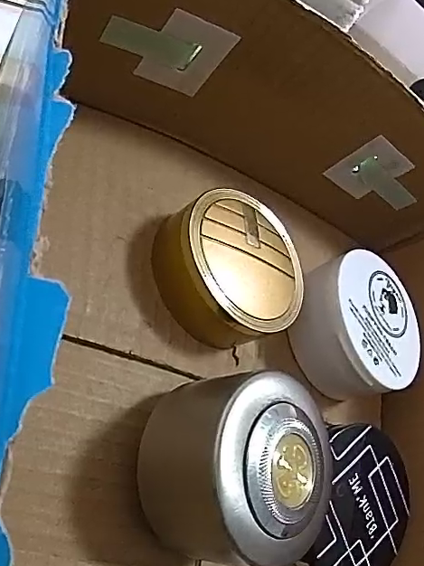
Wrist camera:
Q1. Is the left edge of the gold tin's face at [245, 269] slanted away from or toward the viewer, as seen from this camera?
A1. Toward the viewer

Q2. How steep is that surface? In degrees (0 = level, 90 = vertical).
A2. 1°

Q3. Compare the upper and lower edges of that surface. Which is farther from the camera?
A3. The upper edge

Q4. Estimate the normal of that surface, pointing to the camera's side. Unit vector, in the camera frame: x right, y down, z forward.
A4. [0.58, -0.33, -0.74]

